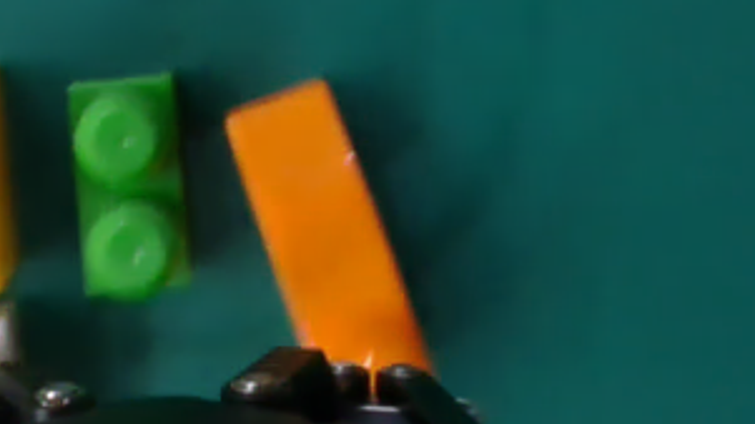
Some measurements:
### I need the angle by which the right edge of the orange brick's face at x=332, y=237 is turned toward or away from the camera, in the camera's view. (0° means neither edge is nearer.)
1 degree away

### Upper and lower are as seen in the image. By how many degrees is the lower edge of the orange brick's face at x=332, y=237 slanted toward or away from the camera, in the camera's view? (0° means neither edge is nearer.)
3 degrees toward

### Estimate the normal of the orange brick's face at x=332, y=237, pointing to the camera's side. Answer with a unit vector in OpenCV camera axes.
(0.06, -0.08, -1.00)

